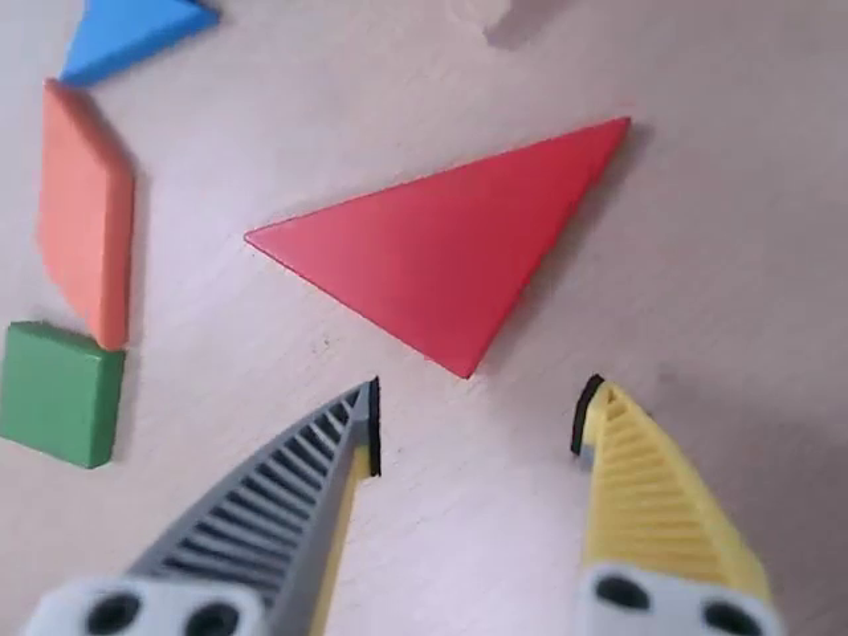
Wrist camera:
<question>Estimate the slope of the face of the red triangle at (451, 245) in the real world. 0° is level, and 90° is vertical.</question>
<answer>2 degrees</answer>
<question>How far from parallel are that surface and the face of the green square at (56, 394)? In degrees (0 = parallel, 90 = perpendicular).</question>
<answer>1 degree</answer>
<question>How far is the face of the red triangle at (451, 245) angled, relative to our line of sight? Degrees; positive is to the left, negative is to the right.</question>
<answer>12</answer>
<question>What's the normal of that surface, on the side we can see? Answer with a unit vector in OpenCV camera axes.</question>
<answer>[-0.25, 0.08, -0.97]</answer>
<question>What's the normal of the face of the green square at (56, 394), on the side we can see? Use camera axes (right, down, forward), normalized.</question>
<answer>[-0.24, 0.10, -0.96]</answer>
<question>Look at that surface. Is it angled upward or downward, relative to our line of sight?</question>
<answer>Down</answer>
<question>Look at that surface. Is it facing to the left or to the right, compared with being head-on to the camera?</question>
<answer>Left</answer>
